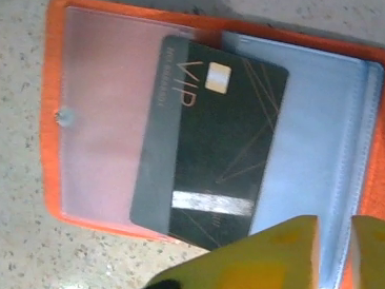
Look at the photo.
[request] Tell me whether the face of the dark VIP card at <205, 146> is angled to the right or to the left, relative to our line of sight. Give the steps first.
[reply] Normal (right, down, forward): [-0.50, 0.27, -0.82]
Result: To the left.
